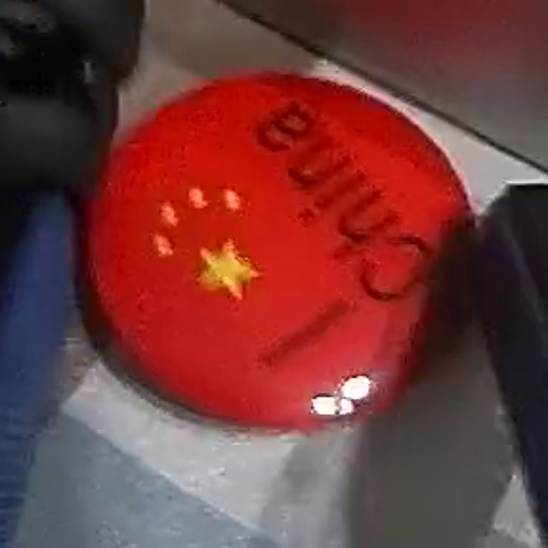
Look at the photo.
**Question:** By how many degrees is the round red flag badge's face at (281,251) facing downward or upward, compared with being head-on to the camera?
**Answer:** 20° upward.

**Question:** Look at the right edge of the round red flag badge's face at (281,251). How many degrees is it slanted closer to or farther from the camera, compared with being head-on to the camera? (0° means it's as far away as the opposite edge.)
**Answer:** 5° farther from the camera.

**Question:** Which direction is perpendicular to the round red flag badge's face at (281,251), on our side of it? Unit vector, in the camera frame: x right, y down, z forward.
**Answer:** x=0.07, y=-0.33, z=-0.94

